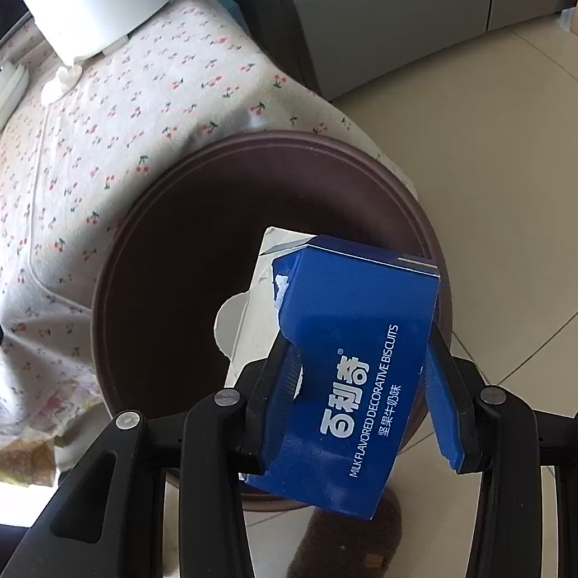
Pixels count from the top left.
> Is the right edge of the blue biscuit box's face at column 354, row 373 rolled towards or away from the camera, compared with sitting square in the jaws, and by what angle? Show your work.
Normal (right, down, forward): [-0.21, -0.17, -0.96]
Line between the fingertips: [0.98, 0.02, -0.20]
Result: Towards the camera by 1°.
